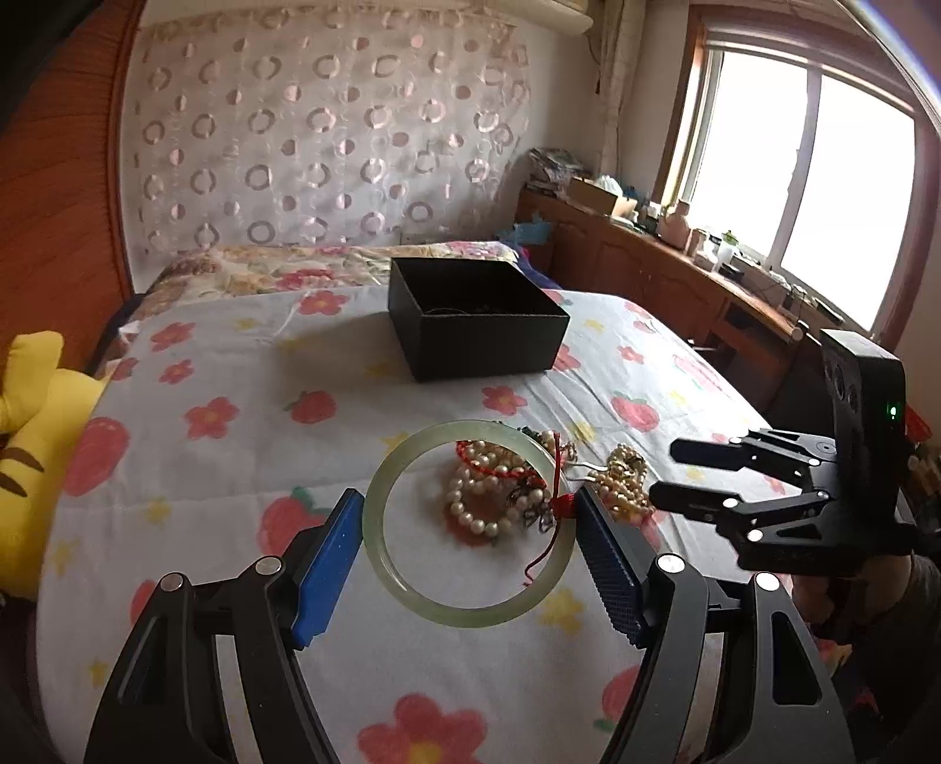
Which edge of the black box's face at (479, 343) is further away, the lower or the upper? lower
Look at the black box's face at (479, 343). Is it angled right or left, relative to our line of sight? right
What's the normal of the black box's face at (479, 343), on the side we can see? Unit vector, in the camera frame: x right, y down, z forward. (0.34, 0.62, -0.71)
